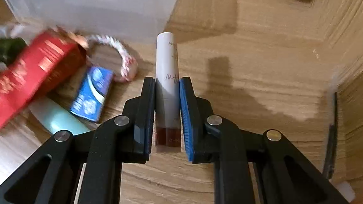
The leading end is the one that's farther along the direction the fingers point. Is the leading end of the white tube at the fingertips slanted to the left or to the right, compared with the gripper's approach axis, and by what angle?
Left by 1°

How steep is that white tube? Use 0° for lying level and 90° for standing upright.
4°

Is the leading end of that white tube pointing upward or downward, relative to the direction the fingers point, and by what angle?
Up by 36°

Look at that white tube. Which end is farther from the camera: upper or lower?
Upper

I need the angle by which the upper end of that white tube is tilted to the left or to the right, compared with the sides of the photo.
Left by 2°

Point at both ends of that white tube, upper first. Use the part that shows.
(166,32) and (169,151)

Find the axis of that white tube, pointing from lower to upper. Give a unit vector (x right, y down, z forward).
x=-0.06, y=-0.94, z=0.34

